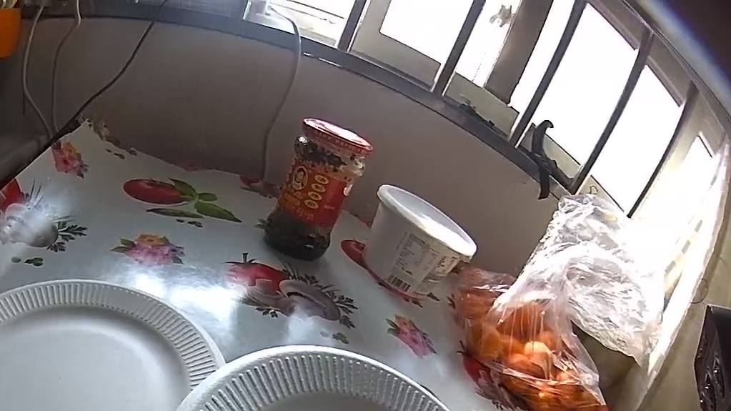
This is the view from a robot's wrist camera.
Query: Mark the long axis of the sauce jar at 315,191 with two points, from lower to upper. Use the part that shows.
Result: 288,255 and 341,127
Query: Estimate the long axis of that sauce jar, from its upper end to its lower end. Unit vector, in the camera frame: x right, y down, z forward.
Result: (-0.44, 0.86, 0.26)
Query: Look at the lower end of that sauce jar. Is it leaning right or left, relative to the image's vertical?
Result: left
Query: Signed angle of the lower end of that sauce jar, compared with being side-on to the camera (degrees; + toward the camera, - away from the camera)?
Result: -17
